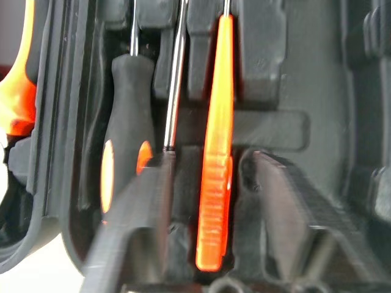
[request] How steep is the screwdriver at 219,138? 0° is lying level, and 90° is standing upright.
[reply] 4 degrees
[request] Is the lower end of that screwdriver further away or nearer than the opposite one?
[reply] nearer
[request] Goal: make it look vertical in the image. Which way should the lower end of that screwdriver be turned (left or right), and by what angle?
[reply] turn it right by 4 degrees
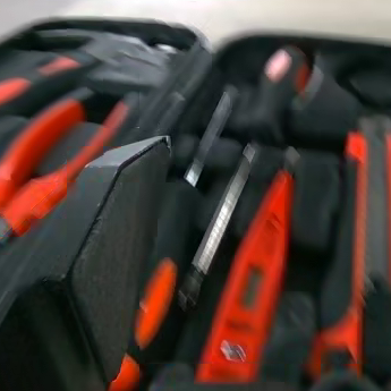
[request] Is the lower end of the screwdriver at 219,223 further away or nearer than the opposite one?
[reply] nearer
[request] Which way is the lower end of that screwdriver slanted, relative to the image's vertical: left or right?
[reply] left
